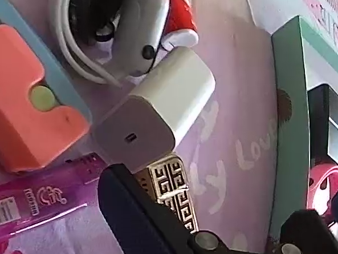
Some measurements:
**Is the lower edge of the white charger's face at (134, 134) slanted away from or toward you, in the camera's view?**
Away from me

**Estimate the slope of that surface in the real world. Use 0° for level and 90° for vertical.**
85°

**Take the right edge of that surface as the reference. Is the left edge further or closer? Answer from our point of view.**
Further

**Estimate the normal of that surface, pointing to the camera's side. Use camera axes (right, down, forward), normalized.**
[-0.43, 0.57, -0.70]

